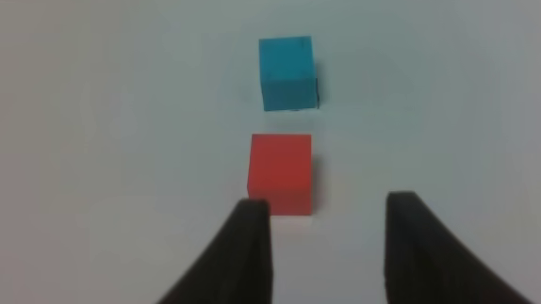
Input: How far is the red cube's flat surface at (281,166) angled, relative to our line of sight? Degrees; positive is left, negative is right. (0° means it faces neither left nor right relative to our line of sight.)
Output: 3
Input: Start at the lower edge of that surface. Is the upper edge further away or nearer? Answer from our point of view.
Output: Further away.
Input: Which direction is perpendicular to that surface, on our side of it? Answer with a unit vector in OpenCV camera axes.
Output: (-0.06, -0.46, -0.88)
